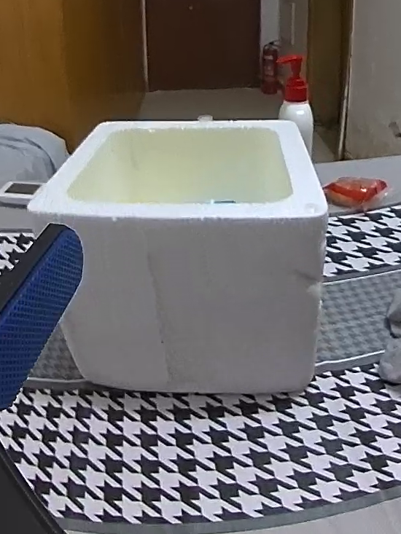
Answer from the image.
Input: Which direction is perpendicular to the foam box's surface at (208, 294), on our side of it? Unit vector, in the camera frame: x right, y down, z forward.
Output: x=-0.06, y=0.60, z=-0.80
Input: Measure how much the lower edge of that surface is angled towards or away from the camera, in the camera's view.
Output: 40° away from the camera
